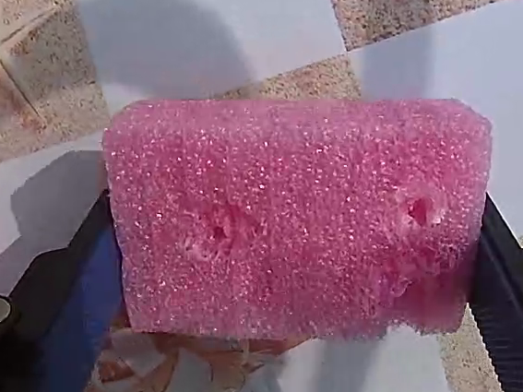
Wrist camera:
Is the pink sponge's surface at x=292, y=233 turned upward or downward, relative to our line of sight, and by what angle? 23 degrees down.
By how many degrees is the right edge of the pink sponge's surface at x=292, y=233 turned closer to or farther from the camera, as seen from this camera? 3 degrees closer.
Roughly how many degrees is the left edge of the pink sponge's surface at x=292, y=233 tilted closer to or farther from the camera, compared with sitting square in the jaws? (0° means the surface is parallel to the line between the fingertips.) 3 degrees farther.
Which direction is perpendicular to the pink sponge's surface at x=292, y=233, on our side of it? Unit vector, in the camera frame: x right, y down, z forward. (-0.10, 0.34, -0.94)
